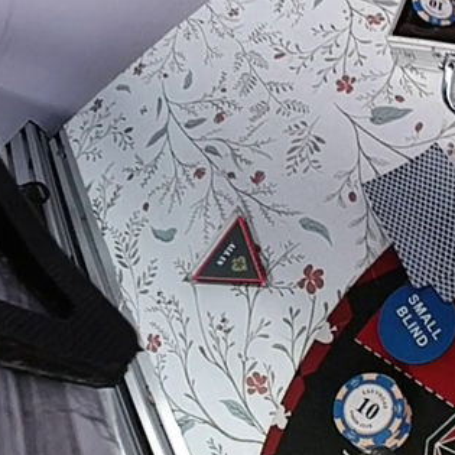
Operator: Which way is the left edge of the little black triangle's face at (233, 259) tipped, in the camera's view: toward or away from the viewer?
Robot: Away from the viewer.
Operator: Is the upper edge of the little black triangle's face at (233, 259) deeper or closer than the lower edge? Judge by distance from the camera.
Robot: Deeper.
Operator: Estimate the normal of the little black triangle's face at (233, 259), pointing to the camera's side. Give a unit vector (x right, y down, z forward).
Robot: [-0.46, -0.41, -0.79]
